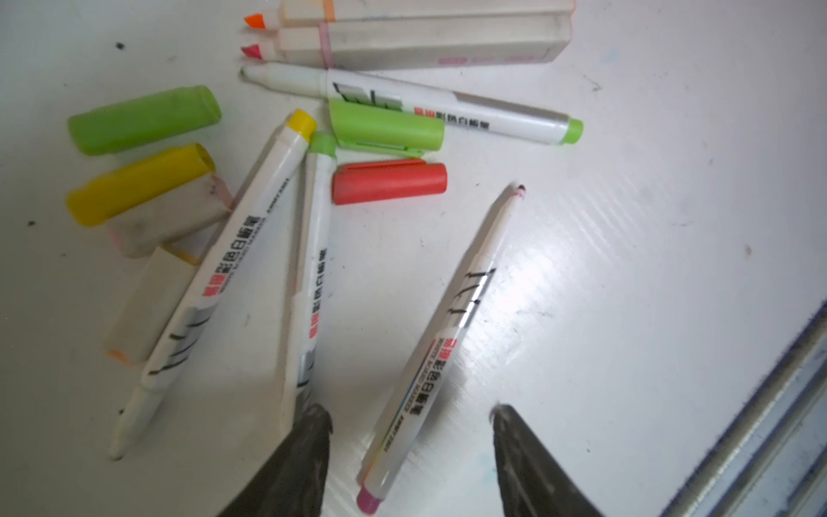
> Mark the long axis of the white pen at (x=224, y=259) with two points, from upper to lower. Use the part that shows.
(x=307, y=114) and (x=111, y=458)
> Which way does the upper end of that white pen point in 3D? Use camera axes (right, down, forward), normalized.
(0.49, -0.87, 0.05)
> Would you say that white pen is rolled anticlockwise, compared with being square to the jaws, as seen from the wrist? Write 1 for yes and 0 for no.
0
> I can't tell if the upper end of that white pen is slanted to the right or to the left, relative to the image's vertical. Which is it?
to the right
